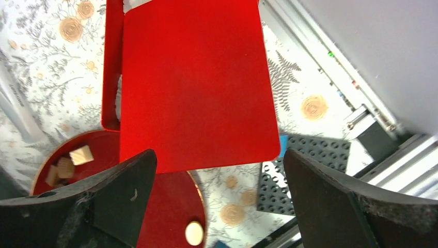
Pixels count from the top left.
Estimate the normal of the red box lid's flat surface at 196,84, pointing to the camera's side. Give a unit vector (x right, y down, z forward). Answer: x=-0.30, y=-0.19, z=-0.93
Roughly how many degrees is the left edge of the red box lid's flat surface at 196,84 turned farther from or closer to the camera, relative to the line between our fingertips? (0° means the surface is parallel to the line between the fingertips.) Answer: farther from the camera by 17°
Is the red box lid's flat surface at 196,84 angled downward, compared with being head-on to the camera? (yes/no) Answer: no
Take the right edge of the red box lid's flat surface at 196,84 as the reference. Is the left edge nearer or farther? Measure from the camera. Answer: farther
